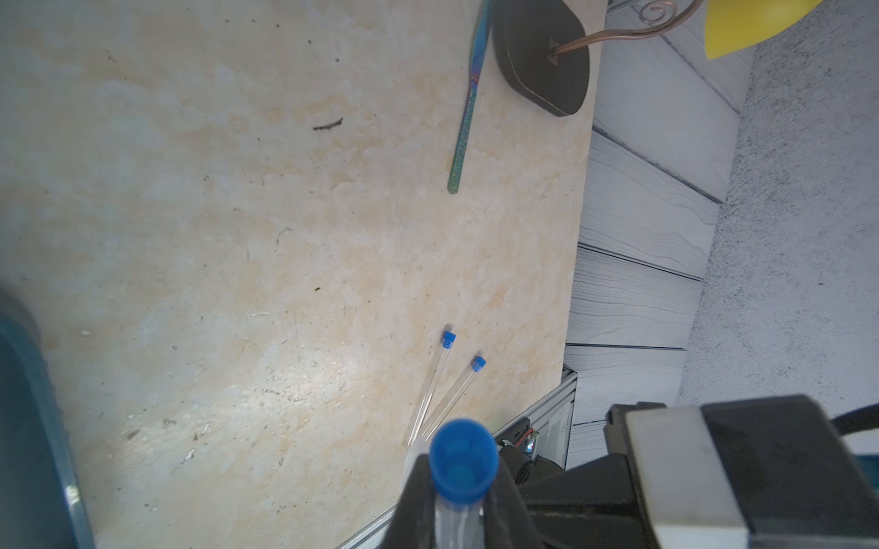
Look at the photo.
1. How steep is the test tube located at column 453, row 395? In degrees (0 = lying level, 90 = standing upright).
1°
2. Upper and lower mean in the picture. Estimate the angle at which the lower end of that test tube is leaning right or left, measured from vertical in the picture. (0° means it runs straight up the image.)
35° left
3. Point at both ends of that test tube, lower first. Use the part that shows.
column 423, row 438 and column 481, row 356
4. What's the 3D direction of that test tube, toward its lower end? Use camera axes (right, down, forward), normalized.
[-0.63, 0.68, -0.36]
